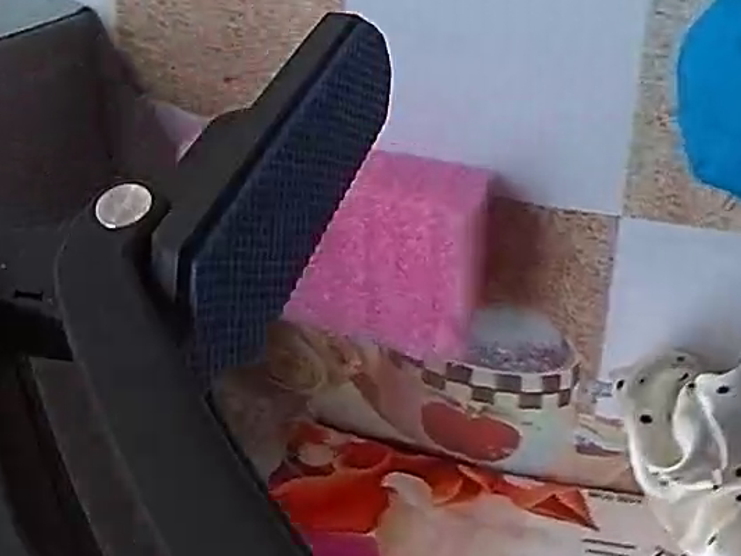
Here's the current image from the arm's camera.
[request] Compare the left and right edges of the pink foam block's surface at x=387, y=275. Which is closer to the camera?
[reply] right
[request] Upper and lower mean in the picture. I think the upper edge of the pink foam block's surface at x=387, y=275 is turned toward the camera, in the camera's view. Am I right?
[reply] yep
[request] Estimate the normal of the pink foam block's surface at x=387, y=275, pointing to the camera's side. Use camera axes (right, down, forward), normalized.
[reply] (-0.37, 0.54, -0.76)
